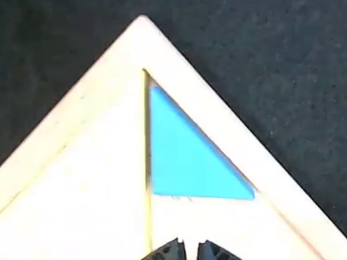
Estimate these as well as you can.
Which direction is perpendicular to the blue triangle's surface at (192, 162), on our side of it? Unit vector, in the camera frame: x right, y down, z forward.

(-0.09, 0.19, -0.98)

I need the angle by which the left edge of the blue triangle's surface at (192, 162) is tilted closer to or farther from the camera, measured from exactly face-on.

3° farther from the camera

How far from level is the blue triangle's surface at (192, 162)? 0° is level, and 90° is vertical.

4°

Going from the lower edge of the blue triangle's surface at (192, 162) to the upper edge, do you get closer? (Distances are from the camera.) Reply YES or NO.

YES

